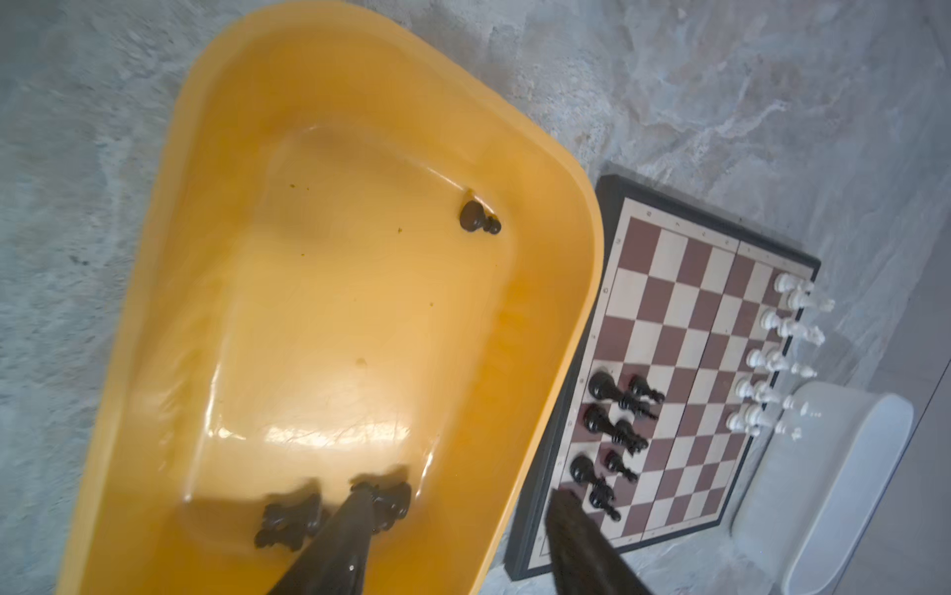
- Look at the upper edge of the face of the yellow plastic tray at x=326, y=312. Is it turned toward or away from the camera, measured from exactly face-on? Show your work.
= Normal (right, down, forward): (0.44, 0.21, -0.87)
Result: toward the camera
